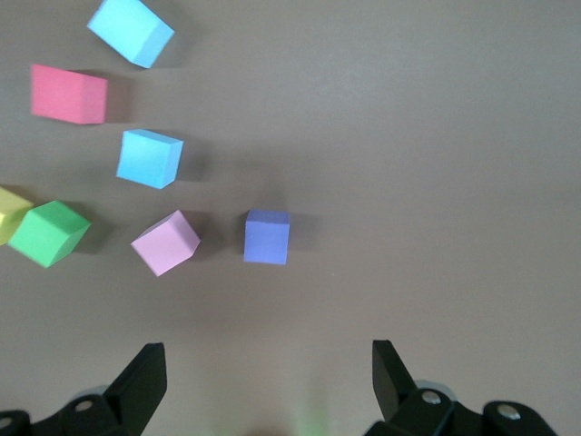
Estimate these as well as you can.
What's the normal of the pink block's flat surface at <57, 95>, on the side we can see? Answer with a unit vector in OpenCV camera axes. x=0.02, y=0.31, z=-0.95
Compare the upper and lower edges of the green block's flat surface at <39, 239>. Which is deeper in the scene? Lower
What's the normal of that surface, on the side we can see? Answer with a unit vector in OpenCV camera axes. x=0.03, y=0.27, z=-0.96
